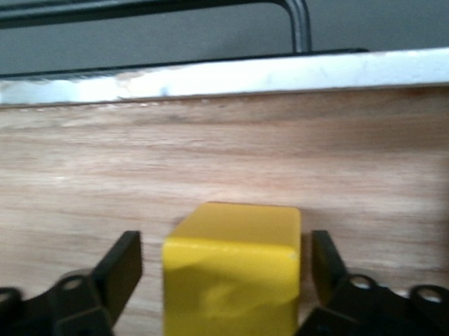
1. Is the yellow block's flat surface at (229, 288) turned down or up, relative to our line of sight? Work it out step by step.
Normal (right, down, forward): (-0.22, 0.18, -0.96)
Result: Down
